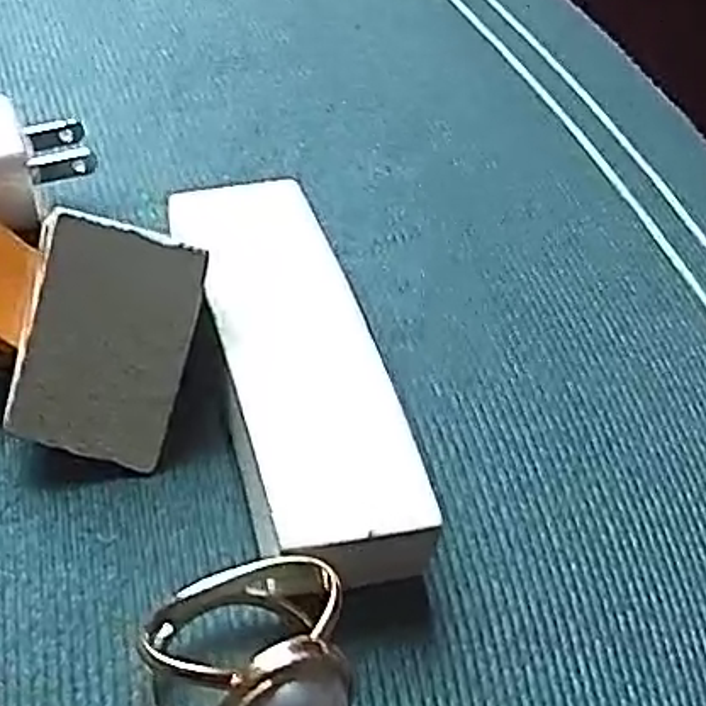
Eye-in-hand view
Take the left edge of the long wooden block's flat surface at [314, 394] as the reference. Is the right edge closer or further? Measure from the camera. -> Further
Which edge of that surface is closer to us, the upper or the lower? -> Lower
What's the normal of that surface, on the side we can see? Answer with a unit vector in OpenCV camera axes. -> [0.13, -0.69, -0.71]
